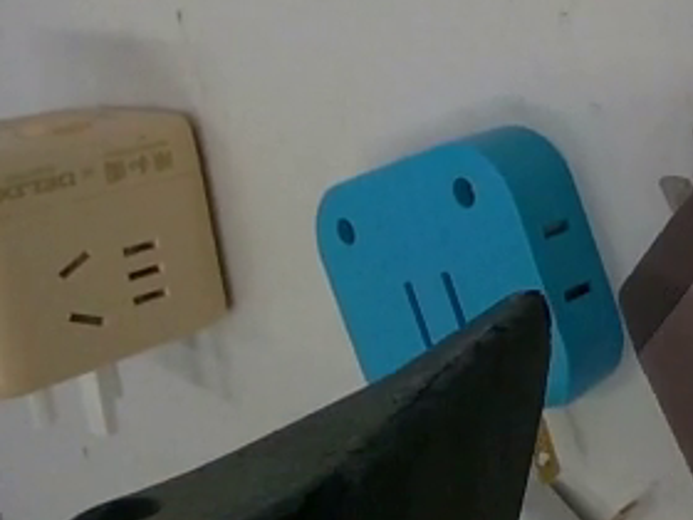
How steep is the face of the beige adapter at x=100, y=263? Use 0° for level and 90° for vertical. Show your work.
Normal (right, down, forward): (0.57, 0.16, -0.80)
Up: (-0.80, 0.29, -0.53)
Result: 89°.
